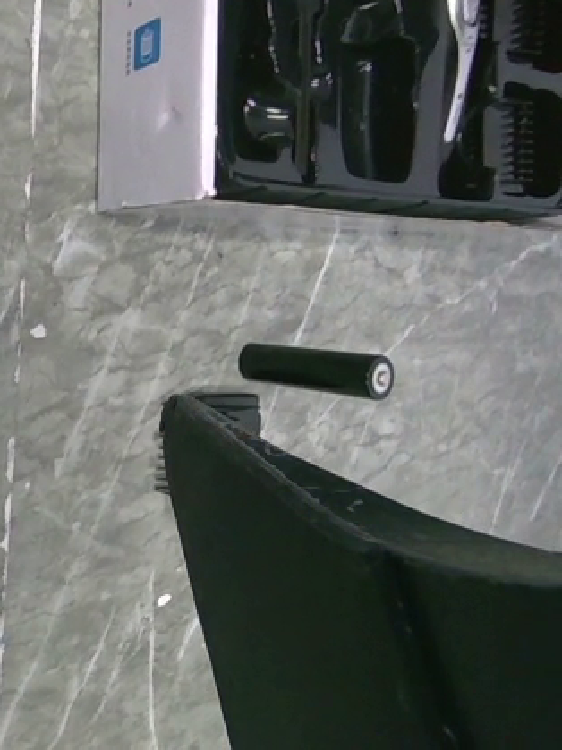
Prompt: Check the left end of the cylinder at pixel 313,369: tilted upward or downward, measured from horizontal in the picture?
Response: up

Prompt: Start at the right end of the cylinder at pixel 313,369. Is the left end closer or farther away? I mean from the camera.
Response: farther away

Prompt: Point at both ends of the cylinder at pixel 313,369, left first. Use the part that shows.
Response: 239,359 and 393,381

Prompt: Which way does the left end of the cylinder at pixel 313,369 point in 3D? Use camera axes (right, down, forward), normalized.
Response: x=-0.75, y=-0.12, z=0.65

